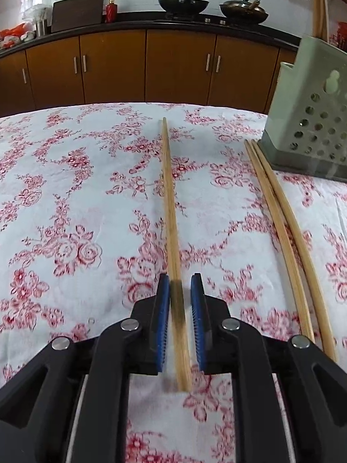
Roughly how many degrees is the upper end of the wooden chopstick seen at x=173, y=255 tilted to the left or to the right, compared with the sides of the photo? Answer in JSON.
{"direction": "left", "degrees": 4}
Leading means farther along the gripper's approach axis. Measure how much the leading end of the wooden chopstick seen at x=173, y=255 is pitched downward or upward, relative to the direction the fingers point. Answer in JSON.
{"direction": "up", "degrees": 37}
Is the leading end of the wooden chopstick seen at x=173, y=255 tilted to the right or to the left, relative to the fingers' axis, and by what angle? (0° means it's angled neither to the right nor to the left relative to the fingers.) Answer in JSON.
{"direction": "left", "degrees": 6}
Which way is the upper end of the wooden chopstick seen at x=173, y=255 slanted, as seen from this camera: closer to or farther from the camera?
farther
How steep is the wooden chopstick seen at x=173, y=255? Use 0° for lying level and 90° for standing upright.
0 deg
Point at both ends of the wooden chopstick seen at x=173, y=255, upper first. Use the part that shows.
x=164, y=117 and x=185, y=391
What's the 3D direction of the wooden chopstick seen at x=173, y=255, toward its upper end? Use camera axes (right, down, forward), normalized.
[-0.06, -0.81, 0.59]
